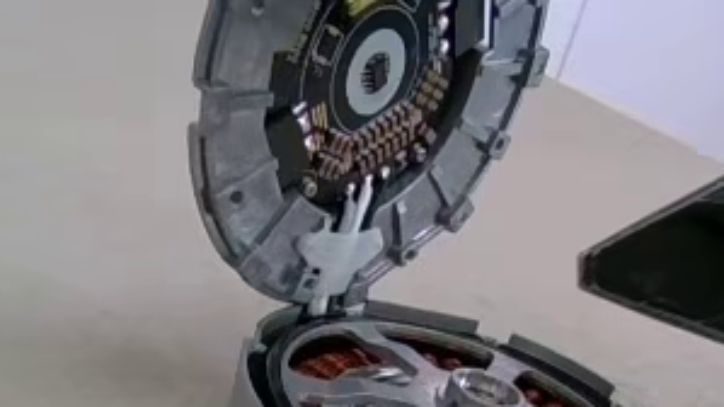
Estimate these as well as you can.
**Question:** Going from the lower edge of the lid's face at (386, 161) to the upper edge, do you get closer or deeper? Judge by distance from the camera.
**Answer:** closer

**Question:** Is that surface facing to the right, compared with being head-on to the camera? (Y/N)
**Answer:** Y

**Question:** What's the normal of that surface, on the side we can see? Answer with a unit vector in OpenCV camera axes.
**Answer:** x=0.71, y=0.28, z=-0.64

